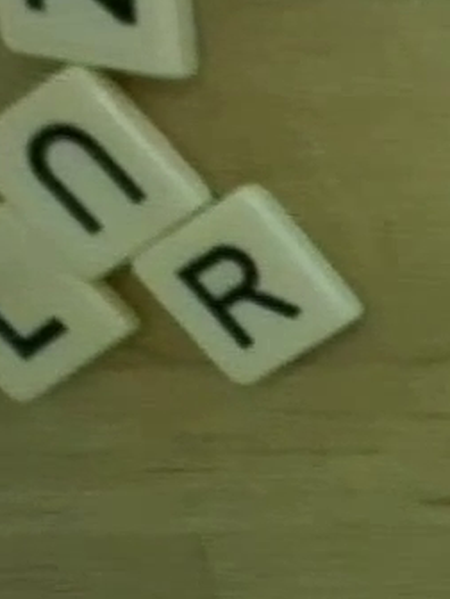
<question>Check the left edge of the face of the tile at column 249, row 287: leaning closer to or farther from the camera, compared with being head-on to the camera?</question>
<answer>farther from the camera</answer>
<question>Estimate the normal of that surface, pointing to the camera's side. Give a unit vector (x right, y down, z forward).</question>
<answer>x=-0.47, y=0.24, z=-0.85</answer>
